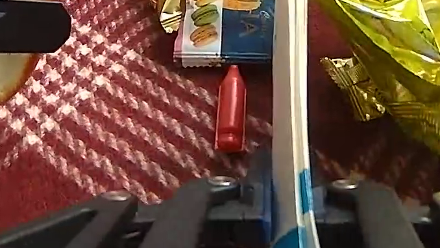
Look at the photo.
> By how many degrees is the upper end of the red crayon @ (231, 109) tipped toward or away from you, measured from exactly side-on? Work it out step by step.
Ends: upper (234, 64); lower (228, 154)
Axis, lower to upper (right, down, forward): [0.07, -0.84, 0.54]
Result: Away by 35 deg
